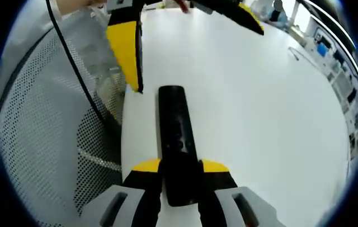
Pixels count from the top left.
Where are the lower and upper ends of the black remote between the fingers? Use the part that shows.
<185, 205> and <172, 85>

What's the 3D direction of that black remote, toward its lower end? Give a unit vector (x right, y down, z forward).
[0.10, 0.83, -0.55]

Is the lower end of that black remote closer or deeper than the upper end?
Closer.

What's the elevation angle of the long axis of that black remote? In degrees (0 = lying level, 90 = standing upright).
6°.

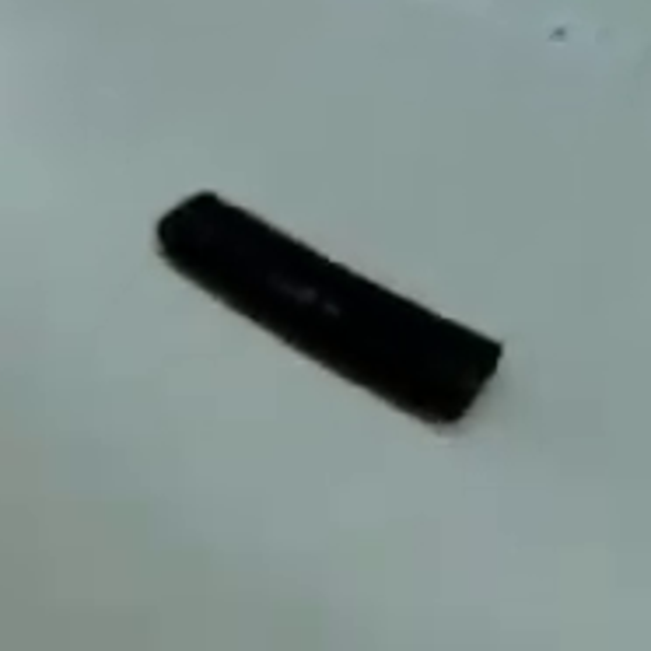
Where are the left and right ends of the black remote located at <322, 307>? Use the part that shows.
<167, 211> and <483, 389>

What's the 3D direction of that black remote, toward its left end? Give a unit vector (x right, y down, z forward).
[-0.80, -0.49, 0.34]

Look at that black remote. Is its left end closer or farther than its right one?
Farther.

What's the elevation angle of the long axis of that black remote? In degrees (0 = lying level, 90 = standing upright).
1°.

